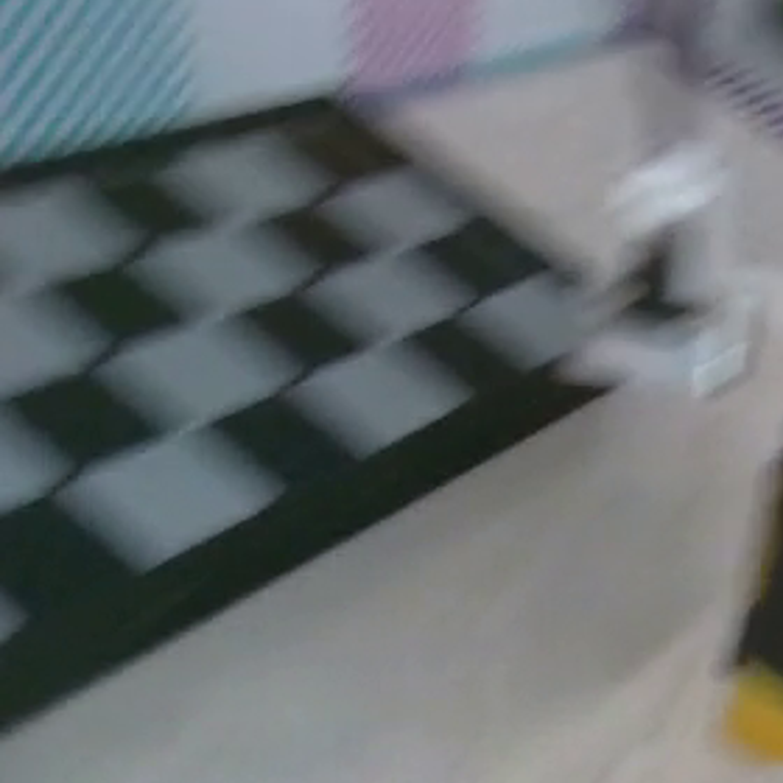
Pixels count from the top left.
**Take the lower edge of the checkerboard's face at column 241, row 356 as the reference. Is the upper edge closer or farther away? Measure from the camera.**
farther away

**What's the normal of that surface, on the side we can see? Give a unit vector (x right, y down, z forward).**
x=0.07, y=-0.73, z=-0.68

